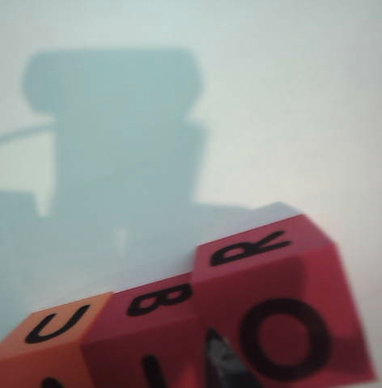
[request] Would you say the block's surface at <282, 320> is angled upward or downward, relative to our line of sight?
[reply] down
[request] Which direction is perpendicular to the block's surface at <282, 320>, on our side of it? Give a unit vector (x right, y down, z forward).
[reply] x=-0.06, y=0.16, z=-0.98
